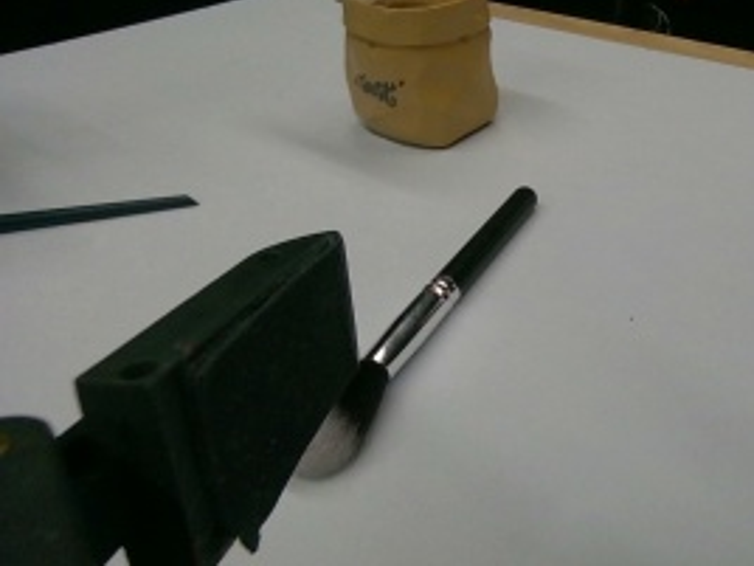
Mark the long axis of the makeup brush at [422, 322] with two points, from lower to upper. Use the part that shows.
[300, 476] and [528, 189]
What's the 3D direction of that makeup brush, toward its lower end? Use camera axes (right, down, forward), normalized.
[-0.53, 0.58, -0.62]
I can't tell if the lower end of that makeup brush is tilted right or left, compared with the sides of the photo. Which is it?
left
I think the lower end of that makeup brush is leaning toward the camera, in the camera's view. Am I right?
yep
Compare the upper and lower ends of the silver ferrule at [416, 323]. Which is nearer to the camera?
lower
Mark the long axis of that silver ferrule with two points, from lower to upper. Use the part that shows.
[378, 368] and [453, 280]
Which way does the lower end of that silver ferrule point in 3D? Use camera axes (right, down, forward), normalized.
[-0.56, 0.58, -0.59]
